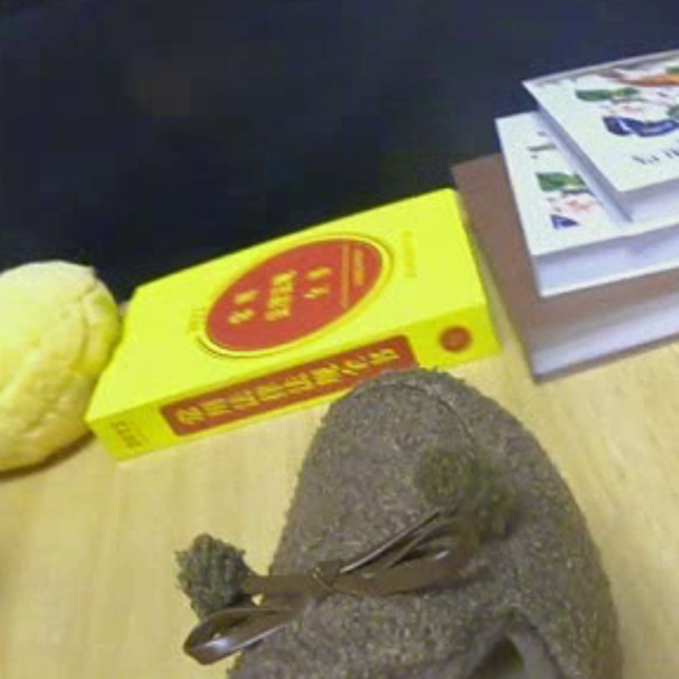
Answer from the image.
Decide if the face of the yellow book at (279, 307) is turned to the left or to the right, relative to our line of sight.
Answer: left
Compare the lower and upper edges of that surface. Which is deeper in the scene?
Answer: the upper edge
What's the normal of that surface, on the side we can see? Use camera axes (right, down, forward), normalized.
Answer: [-0.35, -0.74, -0.57]
